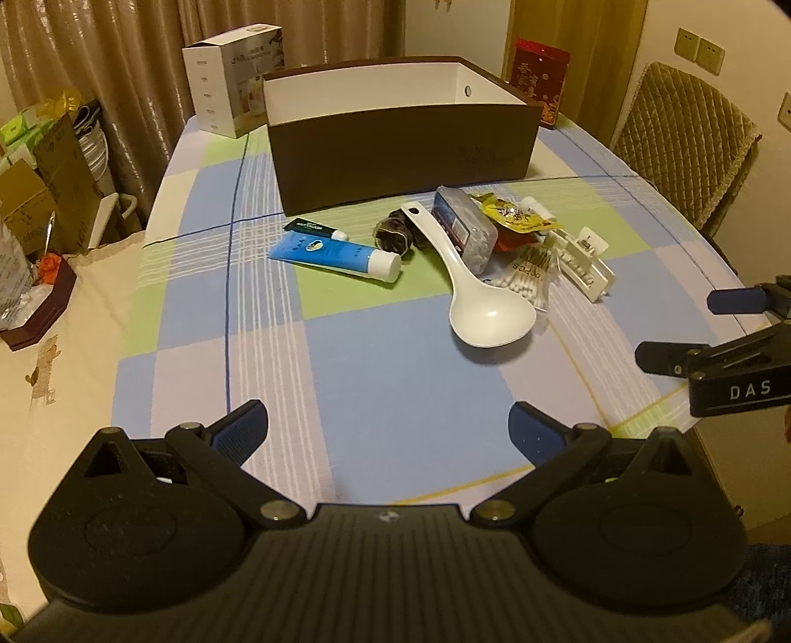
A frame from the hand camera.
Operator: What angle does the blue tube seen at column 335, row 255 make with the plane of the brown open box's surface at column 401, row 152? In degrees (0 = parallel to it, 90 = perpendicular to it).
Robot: 44 deg
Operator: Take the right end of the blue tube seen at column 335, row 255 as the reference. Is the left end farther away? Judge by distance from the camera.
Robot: Yes
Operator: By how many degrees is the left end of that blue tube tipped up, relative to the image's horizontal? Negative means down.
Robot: 13
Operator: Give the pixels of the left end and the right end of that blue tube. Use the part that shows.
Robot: column 270, row 241 and column 400, row 271
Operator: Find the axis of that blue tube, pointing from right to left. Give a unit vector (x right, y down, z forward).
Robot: x=-0.88, y=-0.28, z=0.39
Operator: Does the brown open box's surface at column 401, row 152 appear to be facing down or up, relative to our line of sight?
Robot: Down
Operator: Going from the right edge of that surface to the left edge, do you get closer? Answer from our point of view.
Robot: Yes
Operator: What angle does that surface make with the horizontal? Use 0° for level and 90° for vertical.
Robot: 89 deg
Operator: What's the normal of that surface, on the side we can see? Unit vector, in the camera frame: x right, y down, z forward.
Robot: x=0.31, y=0.78, z=-0.54
